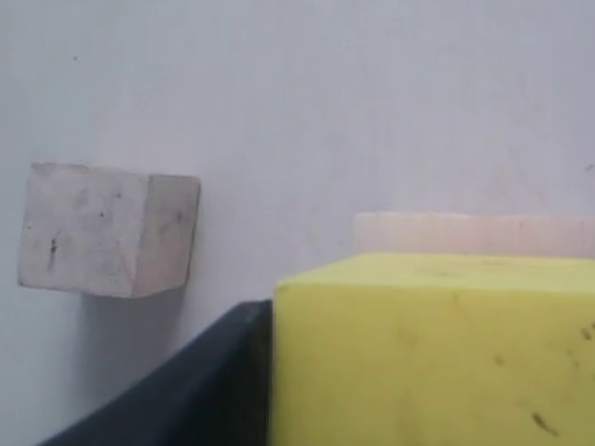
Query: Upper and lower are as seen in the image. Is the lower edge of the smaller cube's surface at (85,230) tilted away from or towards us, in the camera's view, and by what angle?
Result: away from us by 2°
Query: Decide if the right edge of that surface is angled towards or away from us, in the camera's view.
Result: towards us
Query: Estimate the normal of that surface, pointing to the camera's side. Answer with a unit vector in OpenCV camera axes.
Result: [-0.26, 0.02, -0.97]
